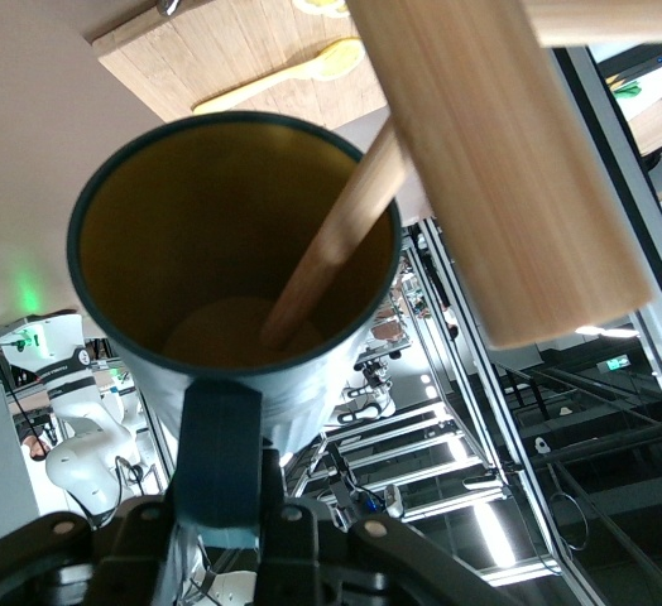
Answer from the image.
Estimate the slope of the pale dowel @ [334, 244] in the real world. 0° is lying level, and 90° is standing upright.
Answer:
16 deg
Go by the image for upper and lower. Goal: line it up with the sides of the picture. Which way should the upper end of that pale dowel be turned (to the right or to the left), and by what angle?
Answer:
turn it 34 deg to the left
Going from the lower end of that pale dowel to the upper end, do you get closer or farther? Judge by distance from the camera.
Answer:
closer
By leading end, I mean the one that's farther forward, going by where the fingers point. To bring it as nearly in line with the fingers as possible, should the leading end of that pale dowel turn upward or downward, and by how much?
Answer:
turn it 37 deg upward
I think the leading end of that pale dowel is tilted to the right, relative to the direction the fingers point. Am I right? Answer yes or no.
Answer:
no
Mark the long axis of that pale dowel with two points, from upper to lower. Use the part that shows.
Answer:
[409, 133] and [265, 346]
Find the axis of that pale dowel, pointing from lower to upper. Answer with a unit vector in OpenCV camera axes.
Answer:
[0.40, -0.52, -0.76]
